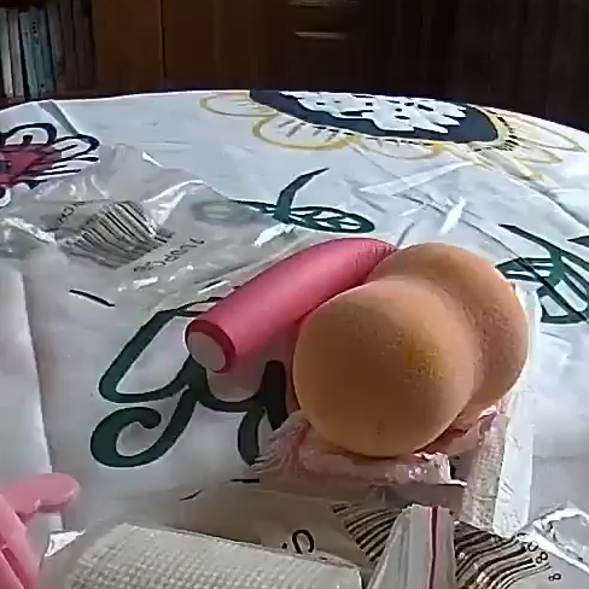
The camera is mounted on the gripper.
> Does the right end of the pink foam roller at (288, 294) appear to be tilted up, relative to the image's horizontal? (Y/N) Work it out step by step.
Ends: right (386, 235); left (192, 357)
Result: Y
